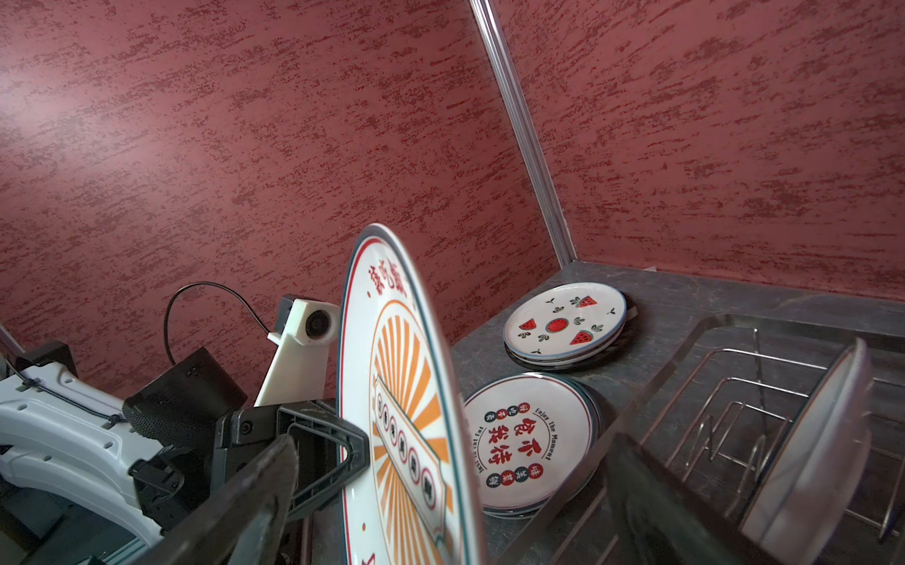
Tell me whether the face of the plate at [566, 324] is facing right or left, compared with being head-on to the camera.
Left.

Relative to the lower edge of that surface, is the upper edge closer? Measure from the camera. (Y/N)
N

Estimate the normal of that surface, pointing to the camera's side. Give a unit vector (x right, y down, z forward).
(-0.41, -0.85, -0.32)

